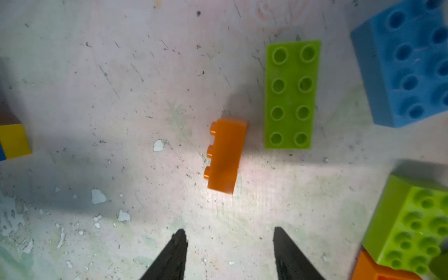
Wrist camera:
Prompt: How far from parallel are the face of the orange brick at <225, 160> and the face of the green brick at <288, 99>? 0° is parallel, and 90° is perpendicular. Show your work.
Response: Normal (right, down, forward): x=-0.11, y=0.16, z=-0.98
Other normal: x=-0.16, y=0.21, z=-0.96
Result: 4°.

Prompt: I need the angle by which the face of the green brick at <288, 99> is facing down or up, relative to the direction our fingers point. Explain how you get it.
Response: Normal (right, down, forward): x=-0.16, y=0.21, z=-0.96
Fingers: x=0.02, y=-0.43, z=0.90
Result: 13° up.

